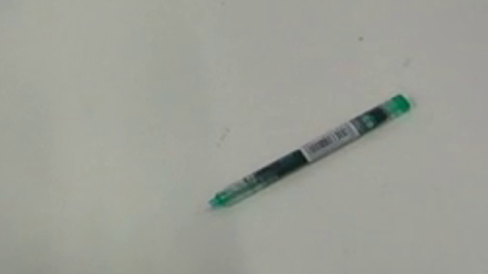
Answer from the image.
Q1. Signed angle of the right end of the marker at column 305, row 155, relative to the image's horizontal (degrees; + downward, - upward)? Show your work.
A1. Ends: right column 409, row 99; left column 211, row 206
Result: -29

